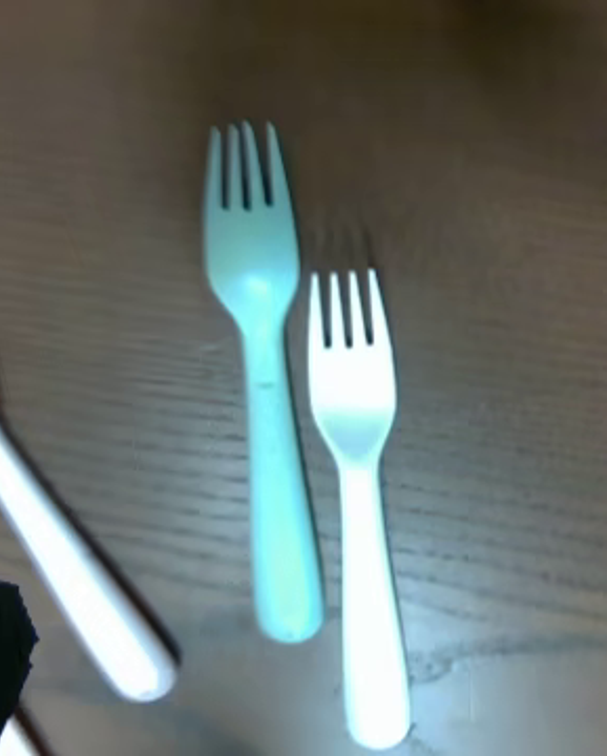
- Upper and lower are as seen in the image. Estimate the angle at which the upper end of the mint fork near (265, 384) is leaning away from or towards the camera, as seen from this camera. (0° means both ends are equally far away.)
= 18° towards.
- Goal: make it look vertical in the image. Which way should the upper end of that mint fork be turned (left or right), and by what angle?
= Turn it 6° right.
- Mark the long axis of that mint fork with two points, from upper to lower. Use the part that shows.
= (237, 125) and (294, 642)
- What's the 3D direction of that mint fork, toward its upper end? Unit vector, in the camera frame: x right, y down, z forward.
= [-0.09, -0.96, -0.26]
